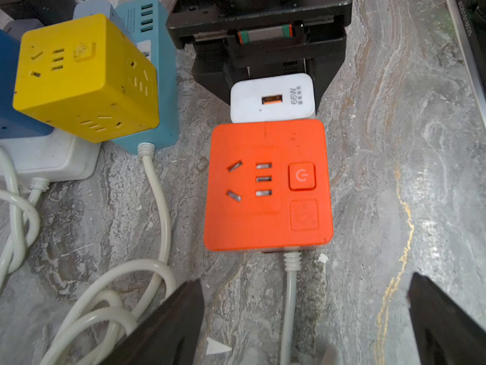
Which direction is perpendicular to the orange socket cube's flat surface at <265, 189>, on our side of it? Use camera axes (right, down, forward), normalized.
x=-0.28, y=-0.15, z=-0.95
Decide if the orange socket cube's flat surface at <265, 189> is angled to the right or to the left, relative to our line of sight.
To the left
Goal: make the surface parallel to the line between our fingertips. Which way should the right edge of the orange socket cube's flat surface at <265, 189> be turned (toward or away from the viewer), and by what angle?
Turn it away from the viewer by 3 deg
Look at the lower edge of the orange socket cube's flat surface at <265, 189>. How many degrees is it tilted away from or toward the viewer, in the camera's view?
Toward the viewer by 7 deg
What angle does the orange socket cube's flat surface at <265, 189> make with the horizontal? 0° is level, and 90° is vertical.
7 deg
